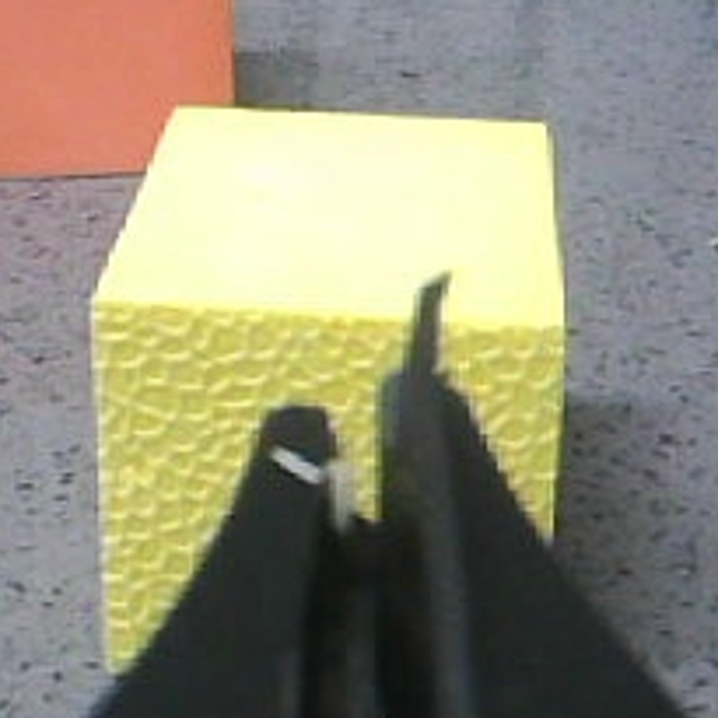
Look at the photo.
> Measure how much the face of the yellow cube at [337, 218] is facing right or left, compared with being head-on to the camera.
Right by 1 degree
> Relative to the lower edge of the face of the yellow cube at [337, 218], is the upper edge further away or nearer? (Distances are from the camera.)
Further away
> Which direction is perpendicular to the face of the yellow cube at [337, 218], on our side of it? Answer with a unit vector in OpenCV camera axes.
(0.01, -0.84, -0.54)
